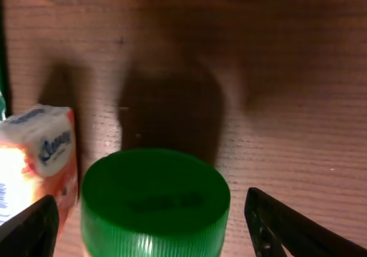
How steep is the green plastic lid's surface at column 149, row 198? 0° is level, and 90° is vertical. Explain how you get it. Normal (right, down, forward): (0.15, -0.88, -0.44)
Up: (-0.02, 0.35, -0.94)
Result: 84 degrees
